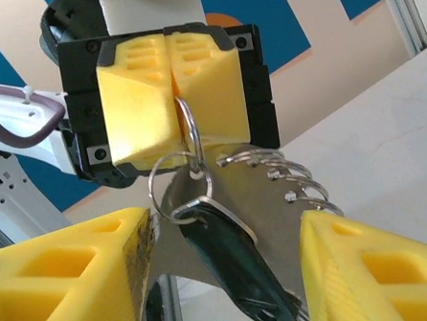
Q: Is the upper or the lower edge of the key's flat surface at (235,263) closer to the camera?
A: upper
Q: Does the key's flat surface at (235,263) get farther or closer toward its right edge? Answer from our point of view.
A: closer
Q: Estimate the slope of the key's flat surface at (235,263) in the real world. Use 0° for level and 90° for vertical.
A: 83 degrees
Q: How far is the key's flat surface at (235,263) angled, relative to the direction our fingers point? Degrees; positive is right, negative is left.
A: -10
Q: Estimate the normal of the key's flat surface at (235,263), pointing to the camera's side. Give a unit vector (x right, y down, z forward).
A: [-0.19, 0.46, -0.87]
